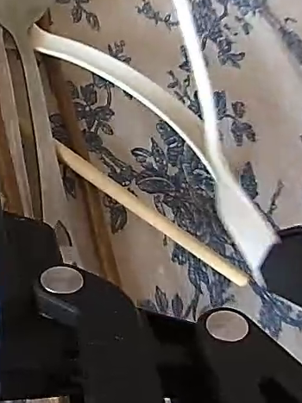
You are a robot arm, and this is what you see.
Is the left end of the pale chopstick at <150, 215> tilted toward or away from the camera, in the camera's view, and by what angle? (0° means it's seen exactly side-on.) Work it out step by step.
Ends: left <52, 145>; right <247, 284>
Axis, right to left (right, down, forward): [-0.80, -0.57, -0.20]
Result: toward by 13°
